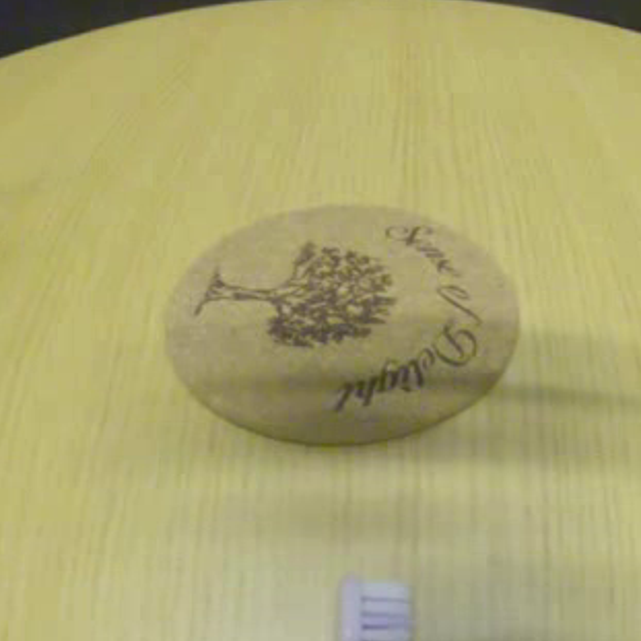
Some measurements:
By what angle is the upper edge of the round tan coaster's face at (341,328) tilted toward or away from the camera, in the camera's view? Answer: 37 degrees away
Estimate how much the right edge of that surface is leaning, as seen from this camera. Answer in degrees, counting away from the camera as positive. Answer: -3
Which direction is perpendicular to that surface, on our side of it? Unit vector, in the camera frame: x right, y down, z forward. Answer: x=-0.07, y=-0.61, z=-0.79
